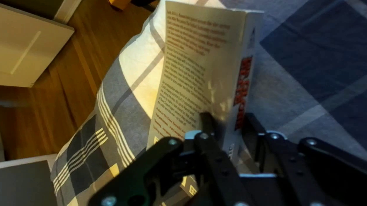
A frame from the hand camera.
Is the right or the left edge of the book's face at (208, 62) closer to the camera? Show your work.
Normal (right, down, forward): (-0.78, 0.19, -0.59)
Result: right

